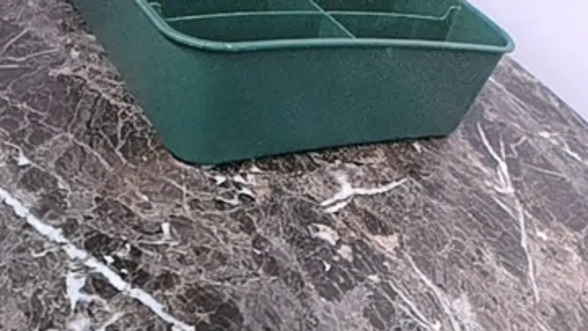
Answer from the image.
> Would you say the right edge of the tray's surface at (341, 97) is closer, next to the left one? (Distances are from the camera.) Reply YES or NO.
NO
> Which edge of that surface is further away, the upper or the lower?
The lower edge.
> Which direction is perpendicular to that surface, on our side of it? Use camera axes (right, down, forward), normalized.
x=0.44, y=0.72, z=-0.53
